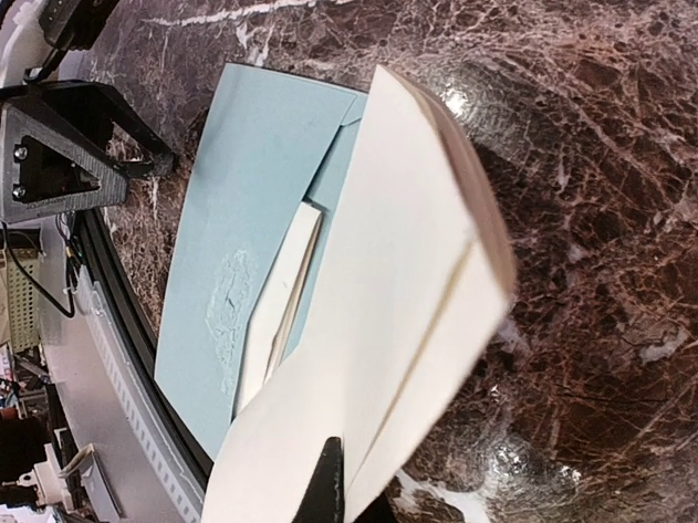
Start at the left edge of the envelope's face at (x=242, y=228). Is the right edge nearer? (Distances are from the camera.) yes
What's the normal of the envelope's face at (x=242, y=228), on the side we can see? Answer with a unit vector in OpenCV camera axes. [-0.60, 0.03, -0.80]
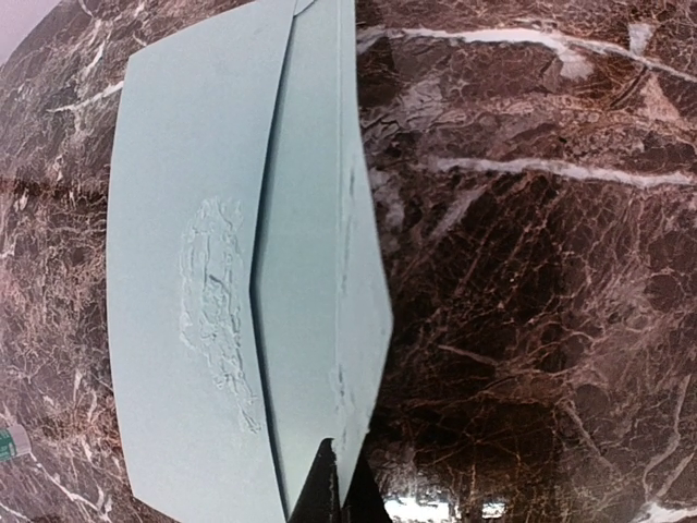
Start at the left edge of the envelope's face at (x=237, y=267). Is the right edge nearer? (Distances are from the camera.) yes
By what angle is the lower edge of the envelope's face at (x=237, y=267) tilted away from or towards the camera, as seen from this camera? away by 1°
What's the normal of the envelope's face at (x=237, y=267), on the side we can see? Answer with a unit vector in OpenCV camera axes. [-0.32, 0.00, -0.95]
